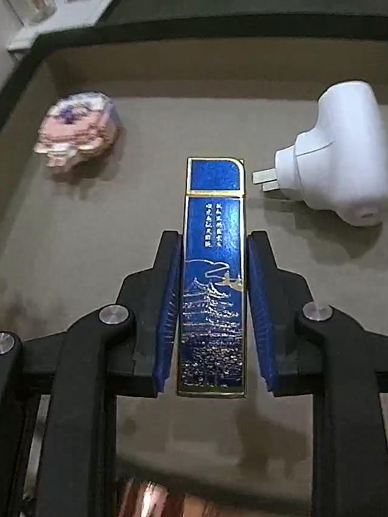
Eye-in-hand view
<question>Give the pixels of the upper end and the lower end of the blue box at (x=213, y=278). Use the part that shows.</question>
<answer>(x=213, y=158) and (x=213, y=396)</answer>
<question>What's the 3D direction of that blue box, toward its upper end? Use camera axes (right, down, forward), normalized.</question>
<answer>(0.02, -0.98, 0.20)</answer>
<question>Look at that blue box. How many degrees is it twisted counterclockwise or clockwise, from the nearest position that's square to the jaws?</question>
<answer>0°.</answer>
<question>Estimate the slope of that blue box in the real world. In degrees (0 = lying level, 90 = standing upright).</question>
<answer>7°.</answer>
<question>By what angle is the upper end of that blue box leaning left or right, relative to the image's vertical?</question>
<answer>0°.</answer>
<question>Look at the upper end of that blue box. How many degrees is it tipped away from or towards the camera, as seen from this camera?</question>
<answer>9° away from the camera.</answer>
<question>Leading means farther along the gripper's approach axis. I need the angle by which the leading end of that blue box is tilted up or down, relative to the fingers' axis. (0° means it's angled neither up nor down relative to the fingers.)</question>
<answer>47° up.</answer>
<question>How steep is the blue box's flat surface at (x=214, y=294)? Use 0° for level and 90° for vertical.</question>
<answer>15°.</answer>
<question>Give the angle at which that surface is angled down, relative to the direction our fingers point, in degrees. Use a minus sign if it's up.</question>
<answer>-42</answer>
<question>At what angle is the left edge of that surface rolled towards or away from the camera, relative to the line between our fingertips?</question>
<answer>0°.</answer>
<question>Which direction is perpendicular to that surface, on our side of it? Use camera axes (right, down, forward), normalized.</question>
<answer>(-0.04, -0.19, -0.98)</answer>
